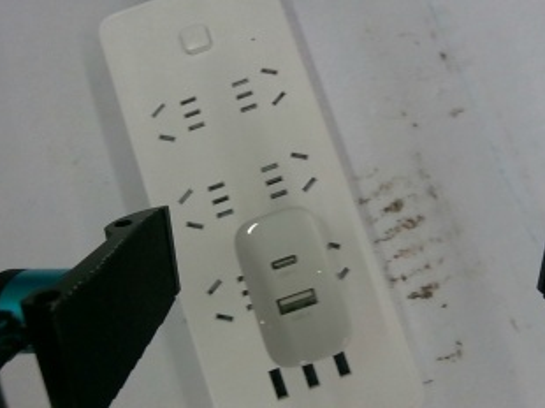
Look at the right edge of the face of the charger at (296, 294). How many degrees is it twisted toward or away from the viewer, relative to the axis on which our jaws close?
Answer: 1° toward.
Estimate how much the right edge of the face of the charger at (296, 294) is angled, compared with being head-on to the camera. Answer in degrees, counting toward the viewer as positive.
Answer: 4
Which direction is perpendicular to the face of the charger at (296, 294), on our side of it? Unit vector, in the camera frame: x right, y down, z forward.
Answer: (-0.12, -0.09, -0.99)
